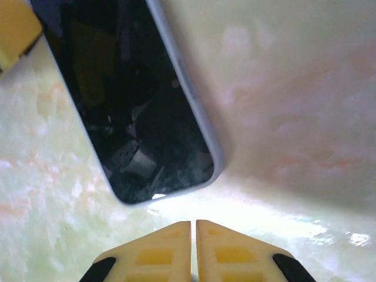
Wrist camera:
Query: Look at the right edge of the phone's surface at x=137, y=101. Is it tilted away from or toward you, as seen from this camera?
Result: toward me
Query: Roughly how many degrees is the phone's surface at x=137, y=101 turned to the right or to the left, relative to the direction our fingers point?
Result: to the left by 22 degrees
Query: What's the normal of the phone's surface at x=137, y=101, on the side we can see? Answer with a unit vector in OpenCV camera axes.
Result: [-0.37, 0.19, -0.91]
